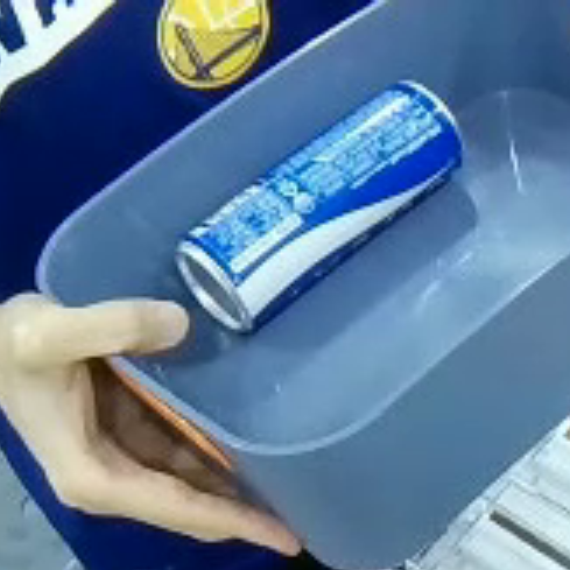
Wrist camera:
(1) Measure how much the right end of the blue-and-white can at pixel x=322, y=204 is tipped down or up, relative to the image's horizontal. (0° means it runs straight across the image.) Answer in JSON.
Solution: {"direction": "up", "degrees": 36}
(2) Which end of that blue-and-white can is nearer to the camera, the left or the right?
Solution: The left end.
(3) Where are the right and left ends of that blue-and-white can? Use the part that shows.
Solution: x=452, y=115 and x=195, y=299
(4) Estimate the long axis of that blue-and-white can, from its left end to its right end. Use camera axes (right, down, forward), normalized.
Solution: [0.76, -0.59, 0.28]
